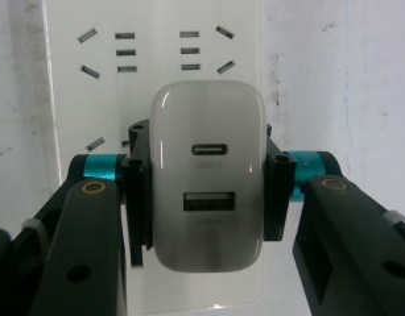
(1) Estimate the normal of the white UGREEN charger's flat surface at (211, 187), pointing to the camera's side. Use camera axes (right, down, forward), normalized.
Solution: x=0.11, y=0.11, z=-0.99
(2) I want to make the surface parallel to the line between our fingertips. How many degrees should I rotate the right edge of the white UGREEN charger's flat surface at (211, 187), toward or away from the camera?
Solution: 0 deg
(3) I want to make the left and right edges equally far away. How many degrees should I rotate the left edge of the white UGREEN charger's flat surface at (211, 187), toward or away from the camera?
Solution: Turn it 8 deg away from the camera
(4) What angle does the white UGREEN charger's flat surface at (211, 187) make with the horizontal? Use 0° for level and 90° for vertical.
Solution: 4 deg
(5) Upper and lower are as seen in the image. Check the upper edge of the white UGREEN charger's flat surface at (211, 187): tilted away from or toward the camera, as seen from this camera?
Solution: Toward
